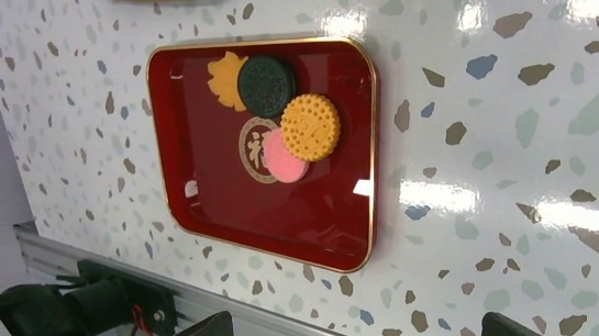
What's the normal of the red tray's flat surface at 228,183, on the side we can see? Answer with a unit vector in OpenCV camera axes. x=-0.63, y=0.16, z=-0.76
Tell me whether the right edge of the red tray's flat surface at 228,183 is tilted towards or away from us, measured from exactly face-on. Towards us.
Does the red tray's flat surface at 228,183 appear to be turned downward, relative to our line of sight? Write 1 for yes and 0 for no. 1
